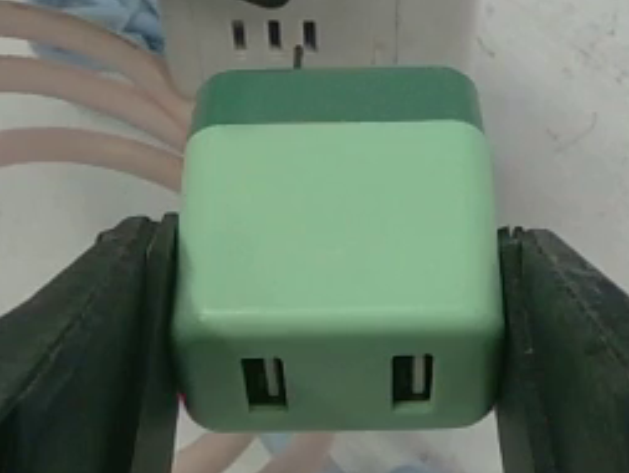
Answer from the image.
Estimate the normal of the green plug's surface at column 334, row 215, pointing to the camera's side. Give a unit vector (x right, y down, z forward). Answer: (-0.04, -0.48, -0.88)
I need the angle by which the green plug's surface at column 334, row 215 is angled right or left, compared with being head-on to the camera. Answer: 2° left.
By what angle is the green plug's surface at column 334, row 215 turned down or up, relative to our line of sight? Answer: 30° up.
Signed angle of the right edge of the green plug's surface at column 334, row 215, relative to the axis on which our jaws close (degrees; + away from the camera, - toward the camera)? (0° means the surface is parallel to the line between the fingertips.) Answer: -1
